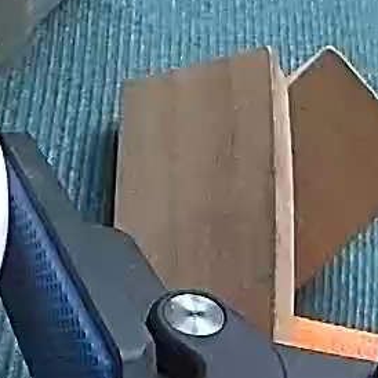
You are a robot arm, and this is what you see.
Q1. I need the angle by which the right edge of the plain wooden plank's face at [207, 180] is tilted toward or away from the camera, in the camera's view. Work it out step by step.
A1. Normal (right, down, forward): (-0.33, -0.34, -0.88)
Result: Toward by 19 degrees

